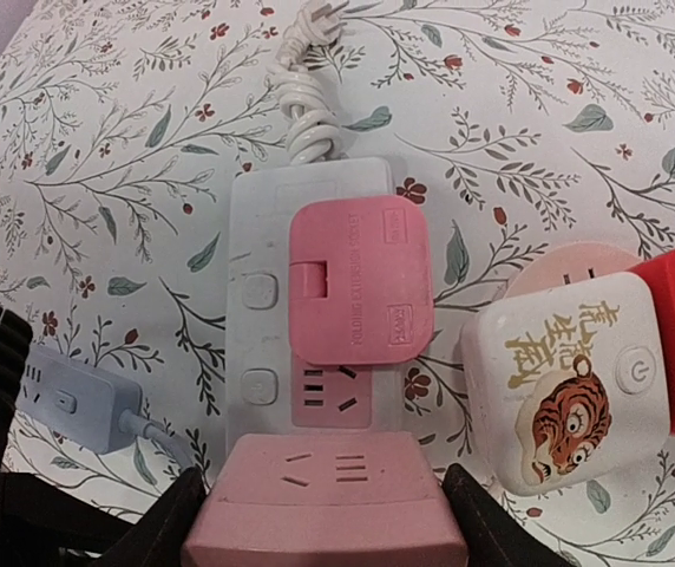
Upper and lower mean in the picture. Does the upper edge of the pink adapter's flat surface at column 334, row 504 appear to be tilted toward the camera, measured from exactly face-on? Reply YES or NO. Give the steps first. Normal (right, down, forward): [-0.04, -1.00, -0.04]
Result: NO
